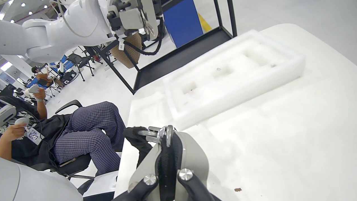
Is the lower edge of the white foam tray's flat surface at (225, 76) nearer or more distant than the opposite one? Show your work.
Normal (right, down, forward): (-0.43, -0.66, -0.62)
Result: Nearer
